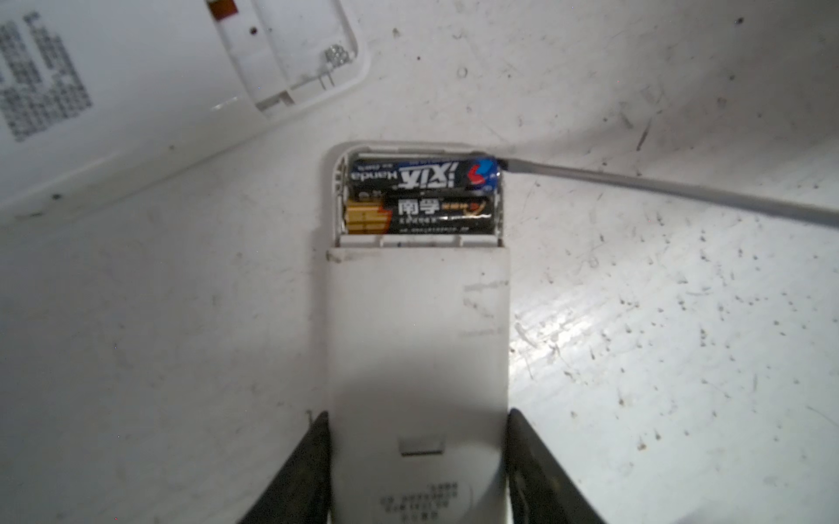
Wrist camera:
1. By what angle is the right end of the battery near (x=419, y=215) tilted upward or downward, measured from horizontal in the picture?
1° upward
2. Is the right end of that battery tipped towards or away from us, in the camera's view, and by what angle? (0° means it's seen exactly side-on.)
4° away from us
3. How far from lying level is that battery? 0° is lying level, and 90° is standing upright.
0°
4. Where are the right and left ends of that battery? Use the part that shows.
(x=495, y=214) and (x=344, y=217)
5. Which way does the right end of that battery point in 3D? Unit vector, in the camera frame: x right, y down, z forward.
(1.00, -0.03, 0.07)
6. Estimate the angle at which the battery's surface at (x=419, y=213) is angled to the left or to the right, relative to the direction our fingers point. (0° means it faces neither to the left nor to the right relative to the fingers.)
3° to the right
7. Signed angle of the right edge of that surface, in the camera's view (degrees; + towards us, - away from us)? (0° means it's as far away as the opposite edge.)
-4
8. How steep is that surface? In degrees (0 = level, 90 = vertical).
1°
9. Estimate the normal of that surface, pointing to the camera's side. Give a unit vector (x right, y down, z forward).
(0.07, 0.04, -1.00)
